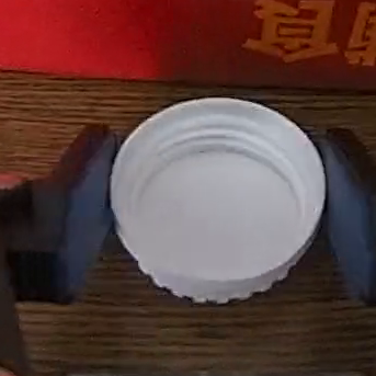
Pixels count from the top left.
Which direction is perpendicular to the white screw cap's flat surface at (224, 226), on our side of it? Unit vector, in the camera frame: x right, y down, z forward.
x=-0.07, y=-0.36, z=-0.93
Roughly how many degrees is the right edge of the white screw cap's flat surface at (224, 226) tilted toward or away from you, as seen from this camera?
2° toward
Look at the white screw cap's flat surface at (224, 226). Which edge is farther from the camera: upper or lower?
upper
